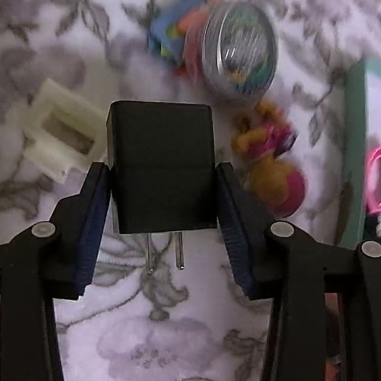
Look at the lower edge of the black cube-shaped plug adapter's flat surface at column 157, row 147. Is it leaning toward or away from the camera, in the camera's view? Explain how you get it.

Normal (right, down, forward): [0.26, -0.13, -0.96]
Result: toward the camera

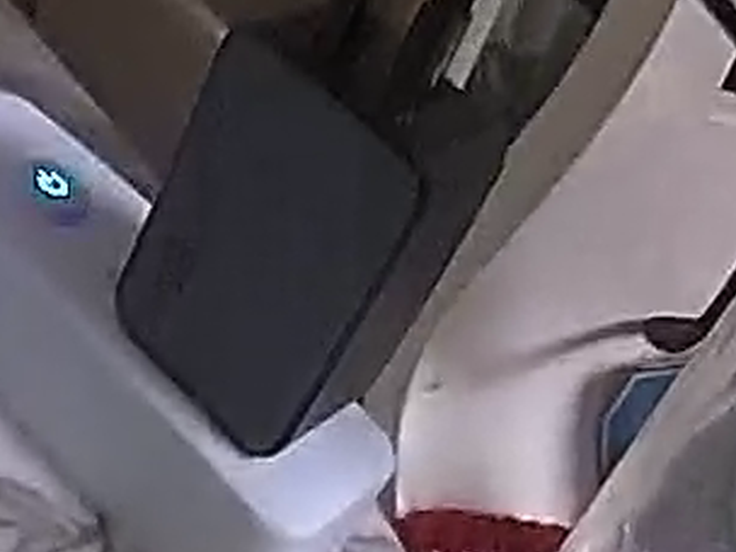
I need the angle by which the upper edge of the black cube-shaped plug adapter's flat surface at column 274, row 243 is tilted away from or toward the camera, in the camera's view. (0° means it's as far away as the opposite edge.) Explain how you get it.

Normal (right, down, forward): [-0.44, 0.28, -0.85]
Result: toward the camera by 18°

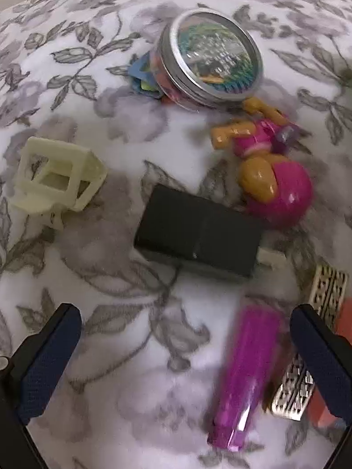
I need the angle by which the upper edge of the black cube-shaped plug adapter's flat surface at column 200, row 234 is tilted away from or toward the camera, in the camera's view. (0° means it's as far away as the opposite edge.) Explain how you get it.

Normal (right, down, forward): [0.00, -0.21, -0.98]
Result: away from the camera by 12°

